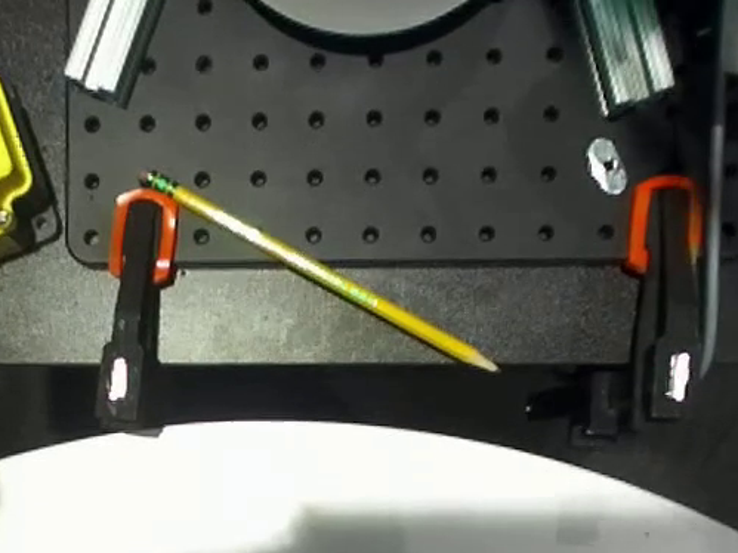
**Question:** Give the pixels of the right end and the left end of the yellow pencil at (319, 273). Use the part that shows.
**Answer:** (496, 372) and (143, 174)

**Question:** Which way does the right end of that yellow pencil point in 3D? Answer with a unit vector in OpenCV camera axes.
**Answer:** [0.87, 0.50, -0.02]

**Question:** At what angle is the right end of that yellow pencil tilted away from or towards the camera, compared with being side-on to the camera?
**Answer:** 3 degrees towards the camera

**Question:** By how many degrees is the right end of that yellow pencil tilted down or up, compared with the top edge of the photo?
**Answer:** 29 degrees down

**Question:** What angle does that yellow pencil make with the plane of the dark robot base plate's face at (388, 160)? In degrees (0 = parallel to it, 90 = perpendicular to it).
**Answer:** 0 degrees

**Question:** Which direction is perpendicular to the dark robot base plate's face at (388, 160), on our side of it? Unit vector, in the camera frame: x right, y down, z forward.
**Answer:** [0.08, -0.19, -0.98]

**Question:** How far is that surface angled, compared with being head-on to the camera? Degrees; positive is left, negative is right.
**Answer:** -6

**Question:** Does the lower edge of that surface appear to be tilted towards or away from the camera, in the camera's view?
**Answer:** towards the camera

